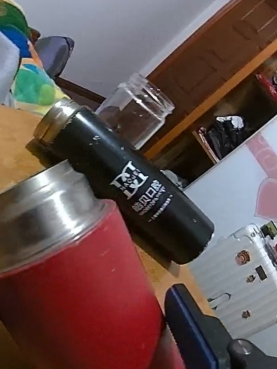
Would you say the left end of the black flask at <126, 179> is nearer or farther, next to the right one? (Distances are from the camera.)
Nearer

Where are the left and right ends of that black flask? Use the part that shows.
<50, 108> and <199, 254>

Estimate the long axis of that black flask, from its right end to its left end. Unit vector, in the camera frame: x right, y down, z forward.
[-0.68, -0.68, -0.26]

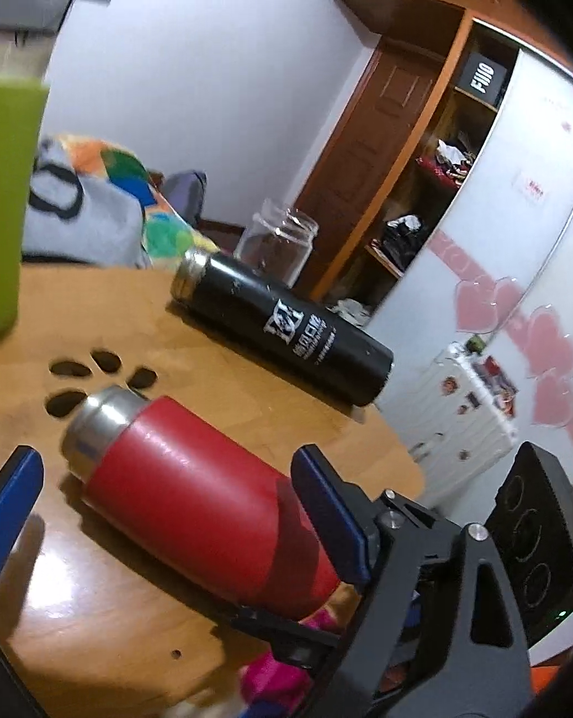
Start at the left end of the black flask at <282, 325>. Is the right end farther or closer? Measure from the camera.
Farther

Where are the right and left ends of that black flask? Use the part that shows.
<382, 389> and <177, 267>

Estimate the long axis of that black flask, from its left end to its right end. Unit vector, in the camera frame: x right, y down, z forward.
[0.84, 0.49, 0.21]

